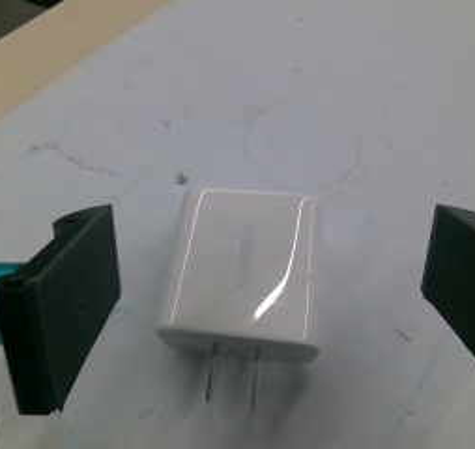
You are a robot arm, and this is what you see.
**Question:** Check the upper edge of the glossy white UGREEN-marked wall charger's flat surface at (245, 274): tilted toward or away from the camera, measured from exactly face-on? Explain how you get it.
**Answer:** Normal (right, down, forward): (-0.04, -0.50, -0.86)
Result: Away

